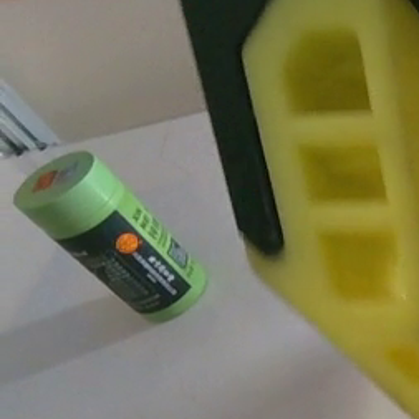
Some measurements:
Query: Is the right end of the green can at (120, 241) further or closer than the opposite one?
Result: Further.
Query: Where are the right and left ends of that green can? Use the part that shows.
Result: (189, 307) and (41, 167)
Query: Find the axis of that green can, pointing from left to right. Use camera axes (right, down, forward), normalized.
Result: x=0.54, y=0.69, z=0.48
